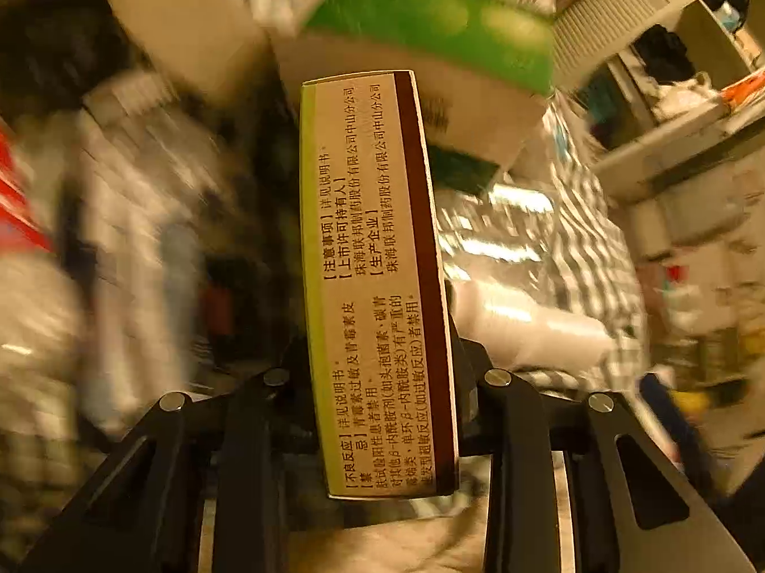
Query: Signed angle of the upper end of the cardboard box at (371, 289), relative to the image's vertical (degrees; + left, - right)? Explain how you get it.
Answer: Ends: upper (352, 74); lower (396, 501)
Result: 6
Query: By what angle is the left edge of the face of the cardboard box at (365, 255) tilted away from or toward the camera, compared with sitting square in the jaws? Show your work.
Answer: Normal (right, down, forward): [-0.08, -0.04, -1.00]
Line between the fingertips: [1.00, 0.00, 0.01]
Result: 5° away
